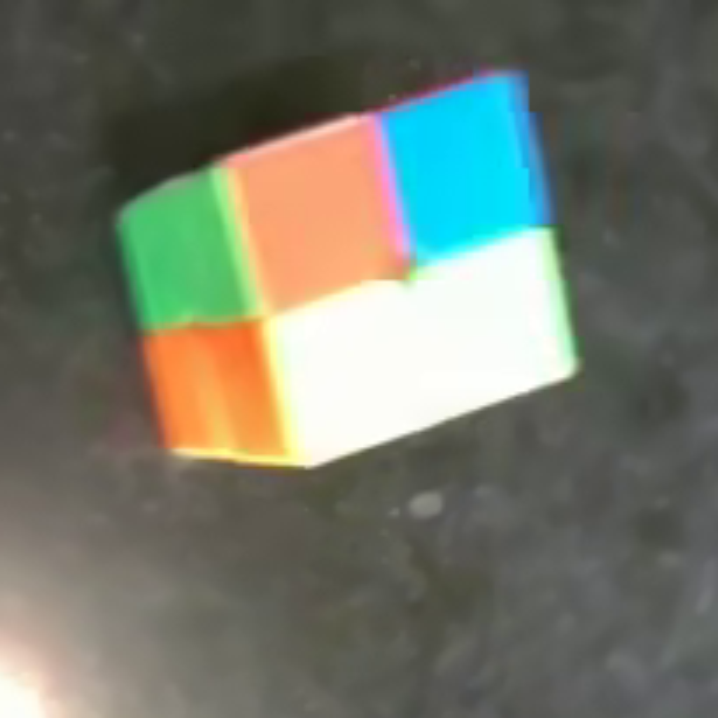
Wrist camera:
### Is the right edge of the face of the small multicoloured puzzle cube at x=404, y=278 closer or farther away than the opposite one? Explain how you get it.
Normal (right, down, forward): x=0.51, y=-0.04, z=-0.86
Result: Farther away

